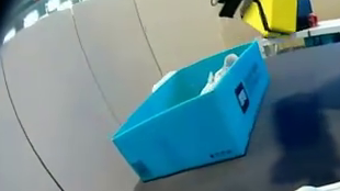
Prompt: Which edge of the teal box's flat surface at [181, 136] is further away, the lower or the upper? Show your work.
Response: Normal (right, down, forward): [-0.44, 0.46, -0.77]
Result: lower

